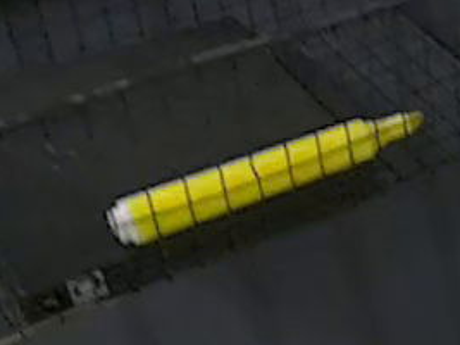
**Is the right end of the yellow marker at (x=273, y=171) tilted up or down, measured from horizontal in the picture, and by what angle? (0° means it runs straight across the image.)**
up by 20°

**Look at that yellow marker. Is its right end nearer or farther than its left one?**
farther

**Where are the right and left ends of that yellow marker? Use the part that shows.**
(x=422, y=117) and (x=111, y=230)

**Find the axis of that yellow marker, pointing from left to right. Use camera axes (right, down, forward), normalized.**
[0.90, -0.34, 0.26]

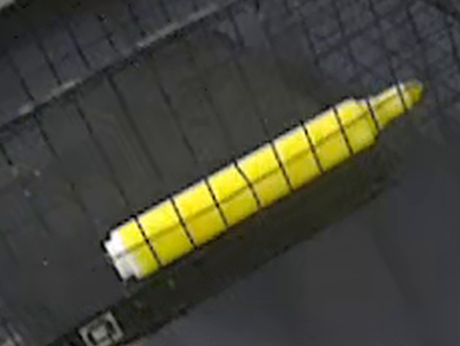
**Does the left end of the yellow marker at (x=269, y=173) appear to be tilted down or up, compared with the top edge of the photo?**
down

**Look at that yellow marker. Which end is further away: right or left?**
the right end

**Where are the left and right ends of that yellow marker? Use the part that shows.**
(x=113, y=263) and (x=421, y=86)

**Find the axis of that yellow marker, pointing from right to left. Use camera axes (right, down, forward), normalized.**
[-0.84, 0.48, -0.23]

